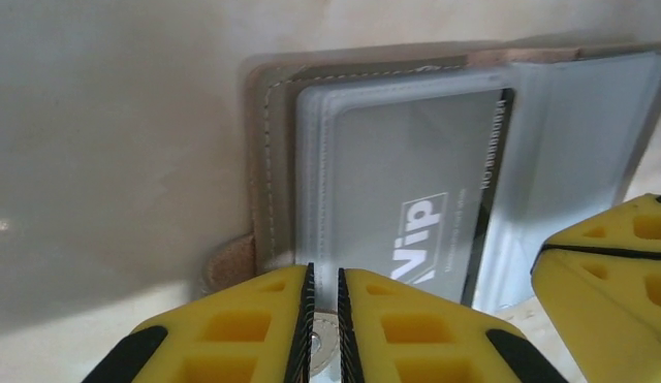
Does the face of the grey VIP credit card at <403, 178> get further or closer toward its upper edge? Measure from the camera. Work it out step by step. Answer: Normal (right, down, forward): [0.44, 0.43, -0.79]
Result: closer
